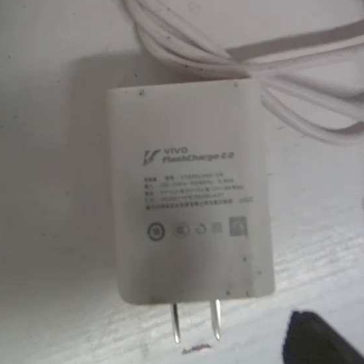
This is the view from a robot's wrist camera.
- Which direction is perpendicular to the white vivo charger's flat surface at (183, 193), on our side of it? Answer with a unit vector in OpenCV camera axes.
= [0.16, 0.15, -0.98]
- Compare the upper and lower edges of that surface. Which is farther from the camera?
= Lower
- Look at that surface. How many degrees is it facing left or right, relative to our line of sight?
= 10° right
